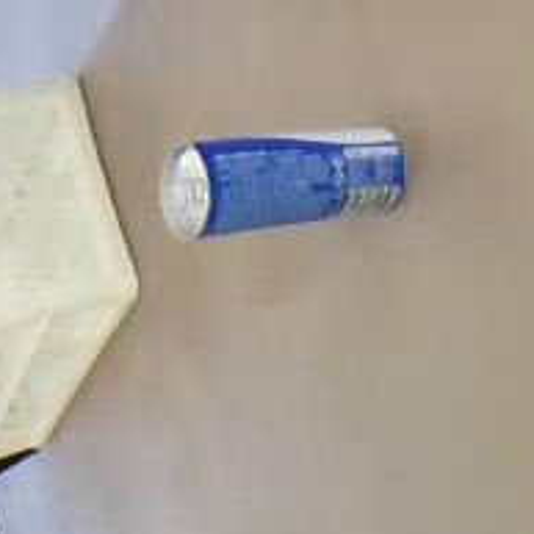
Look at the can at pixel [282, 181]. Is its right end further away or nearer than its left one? Further away
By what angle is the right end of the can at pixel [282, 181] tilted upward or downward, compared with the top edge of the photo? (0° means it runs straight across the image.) 6° up
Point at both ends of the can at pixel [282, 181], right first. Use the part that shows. [404, 171] and [161, 197]
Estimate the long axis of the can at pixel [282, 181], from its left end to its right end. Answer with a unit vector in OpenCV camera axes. [0.88, -0.12, 0.46]
